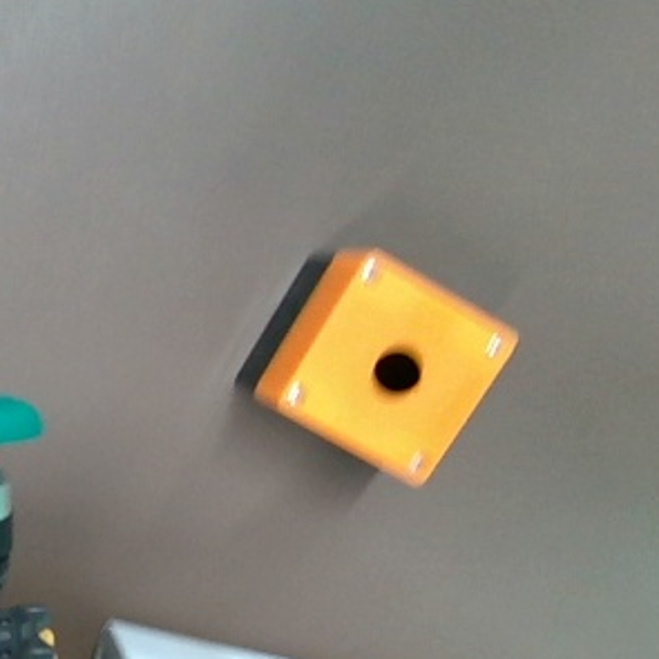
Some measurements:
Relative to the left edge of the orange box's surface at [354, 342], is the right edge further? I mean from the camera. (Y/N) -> Y
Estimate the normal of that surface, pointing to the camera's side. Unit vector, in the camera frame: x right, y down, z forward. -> [0.39, 0.09, -0.92]
